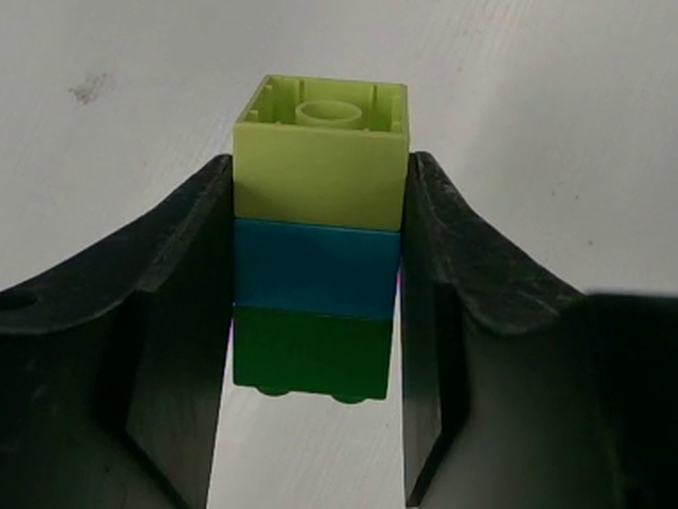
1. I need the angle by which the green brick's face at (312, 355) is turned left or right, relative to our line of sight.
6 degrees left
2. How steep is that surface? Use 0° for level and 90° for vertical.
28 degrees
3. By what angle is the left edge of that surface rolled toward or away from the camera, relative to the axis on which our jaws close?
3 degrees away from the camera
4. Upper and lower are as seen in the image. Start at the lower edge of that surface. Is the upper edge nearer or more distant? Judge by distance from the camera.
Nearer
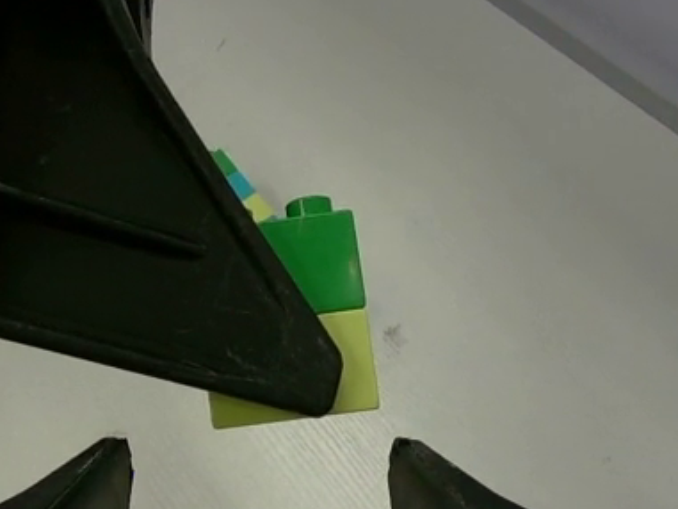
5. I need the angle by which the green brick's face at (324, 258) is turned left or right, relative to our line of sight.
6 degrees right
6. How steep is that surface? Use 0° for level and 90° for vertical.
22 degrees
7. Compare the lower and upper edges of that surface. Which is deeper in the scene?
The upper edge
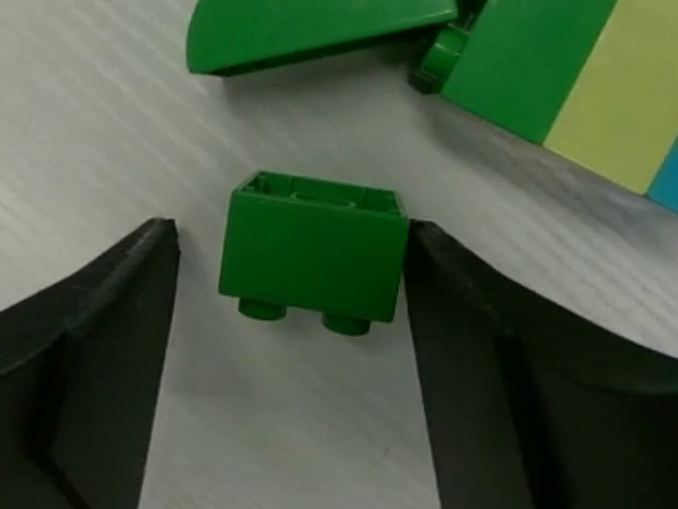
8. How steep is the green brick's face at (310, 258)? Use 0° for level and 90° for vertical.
1 degree
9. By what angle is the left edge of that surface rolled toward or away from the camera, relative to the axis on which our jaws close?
4 degrees away from the camera
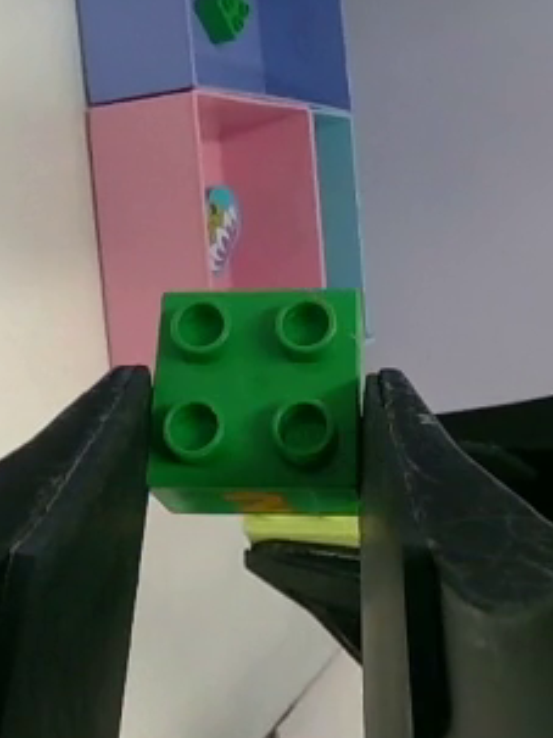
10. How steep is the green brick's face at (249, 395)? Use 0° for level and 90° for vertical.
70 degrees
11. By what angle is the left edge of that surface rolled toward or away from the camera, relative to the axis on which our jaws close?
5 degrees away from the camera
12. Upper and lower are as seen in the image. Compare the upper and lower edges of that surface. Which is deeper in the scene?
The upper edge
